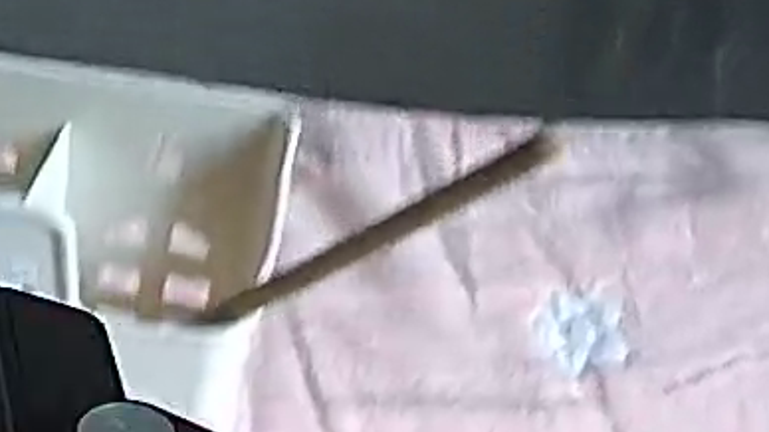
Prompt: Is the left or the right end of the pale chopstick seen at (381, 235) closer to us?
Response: The right end

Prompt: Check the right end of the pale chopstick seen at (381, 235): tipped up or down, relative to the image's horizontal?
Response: Up

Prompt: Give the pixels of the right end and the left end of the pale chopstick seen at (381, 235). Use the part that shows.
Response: (556, 138) and (202, 324)

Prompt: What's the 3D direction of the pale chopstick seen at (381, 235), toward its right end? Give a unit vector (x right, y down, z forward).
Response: x=0.60, y=-0.31, z=-0.73

